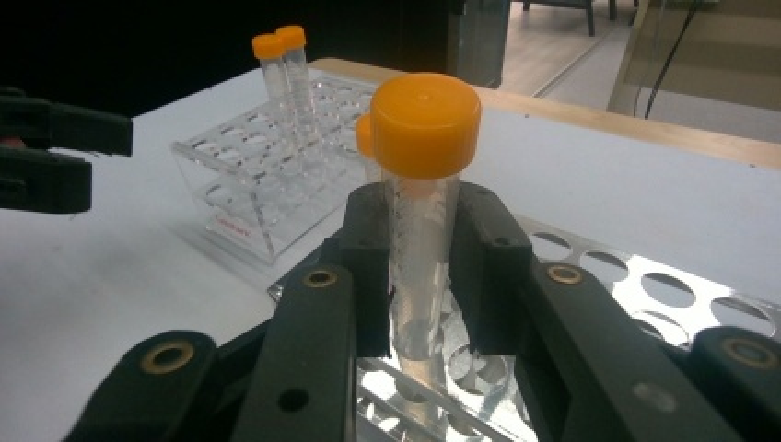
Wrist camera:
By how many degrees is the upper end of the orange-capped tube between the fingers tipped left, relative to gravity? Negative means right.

-1

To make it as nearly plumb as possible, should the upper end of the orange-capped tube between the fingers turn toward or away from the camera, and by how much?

turn it away from the camera by 9 degrees

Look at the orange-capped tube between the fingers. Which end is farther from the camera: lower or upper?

lower

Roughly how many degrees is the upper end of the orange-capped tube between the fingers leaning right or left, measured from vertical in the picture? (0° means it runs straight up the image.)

right by 1 degree

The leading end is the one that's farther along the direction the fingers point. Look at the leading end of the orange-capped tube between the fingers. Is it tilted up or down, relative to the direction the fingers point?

down

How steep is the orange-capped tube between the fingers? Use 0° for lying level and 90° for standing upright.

81 degrees

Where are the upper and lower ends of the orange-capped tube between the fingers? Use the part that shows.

(424, 74) and (418, 359)

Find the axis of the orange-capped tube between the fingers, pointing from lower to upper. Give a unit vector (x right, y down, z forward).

[-0.04, -0.67, -0.74]

